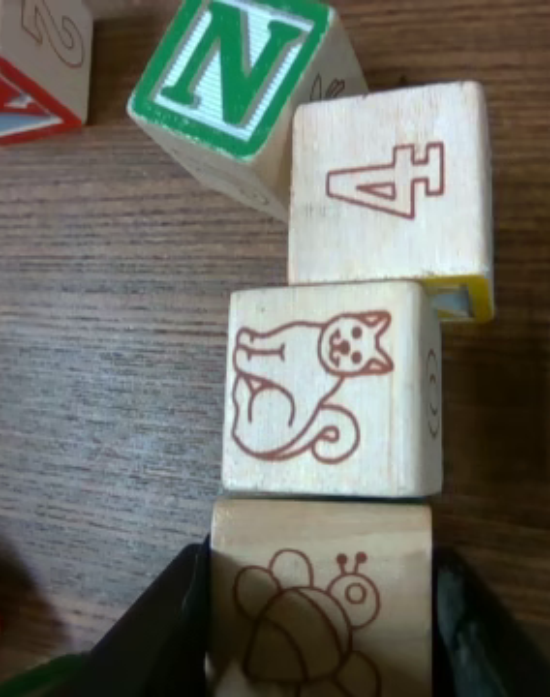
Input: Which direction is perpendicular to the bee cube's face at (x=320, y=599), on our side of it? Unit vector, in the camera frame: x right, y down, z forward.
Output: [-0.30, -0.16, -0.94]
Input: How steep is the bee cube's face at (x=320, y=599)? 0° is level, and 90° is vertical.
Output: 4 degrees
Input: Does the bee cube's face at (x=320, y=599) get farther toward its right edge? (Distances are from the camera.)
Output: no
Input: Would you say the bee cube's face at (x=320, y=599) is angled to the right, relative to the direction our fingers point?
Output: no
